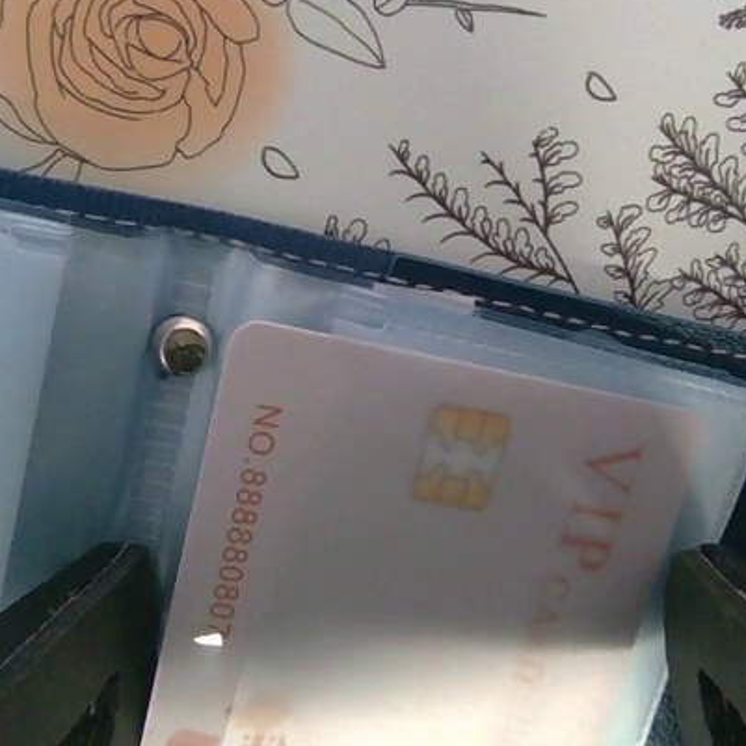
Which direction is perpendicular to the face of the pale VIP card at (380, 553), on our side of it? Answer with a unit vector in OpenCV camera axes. (0.01, 0.32, -0.95)
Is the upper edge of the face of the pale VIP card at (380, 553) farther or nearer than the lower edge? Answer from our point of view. Nearer.
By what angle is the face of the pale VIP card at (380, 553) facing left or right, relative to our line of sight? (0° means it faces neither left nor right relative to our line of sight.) 1° right.
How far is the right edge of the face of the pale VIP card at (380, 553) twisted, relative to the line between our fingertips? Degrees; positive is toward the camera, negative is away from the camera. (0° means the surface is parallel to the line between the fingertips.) -3
